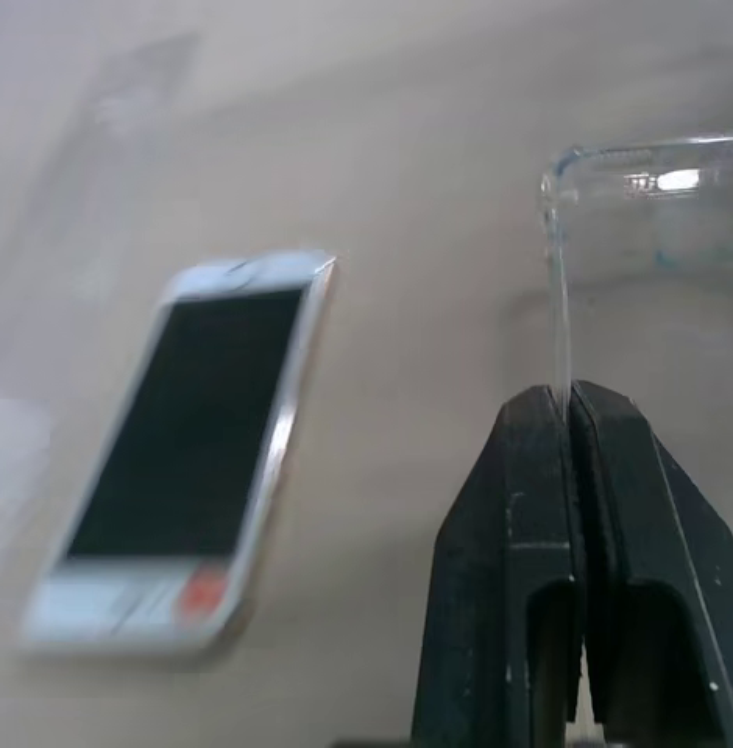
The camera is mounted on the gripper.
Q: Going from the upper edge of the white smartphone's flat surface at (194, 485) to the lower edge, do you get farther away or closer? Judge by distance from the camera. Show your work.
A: Normal (right, down, forward): x=-0.35, y=-0.54, z=-0.77
Result: Closer
